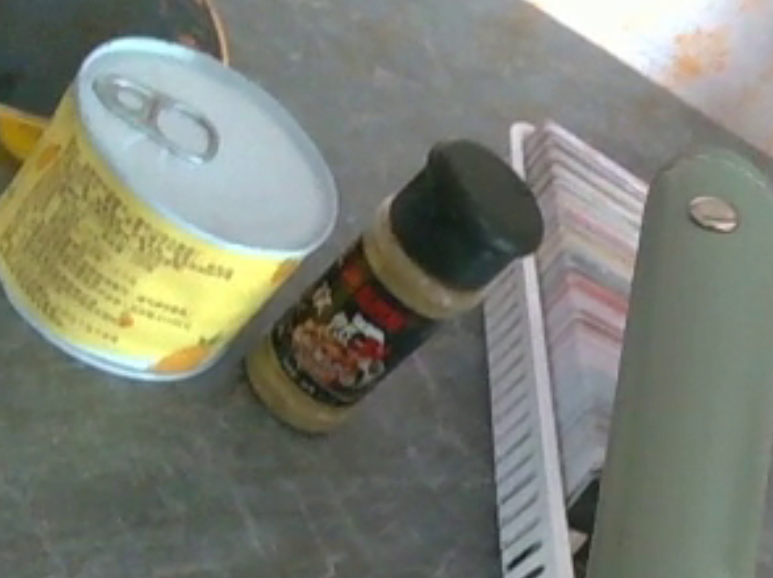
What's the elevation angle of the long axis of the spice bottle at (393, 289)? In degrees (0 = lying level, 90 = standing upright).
88°
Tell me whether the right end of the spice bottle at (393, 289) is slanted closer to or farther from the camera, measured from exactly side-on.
Closer
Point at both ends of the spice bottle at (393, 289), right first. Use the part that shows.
(512, 170) and (271, 411)
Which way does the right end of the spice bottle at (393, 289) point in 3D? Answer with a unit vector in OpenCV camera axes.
(0.59, -0.60, -0.55)
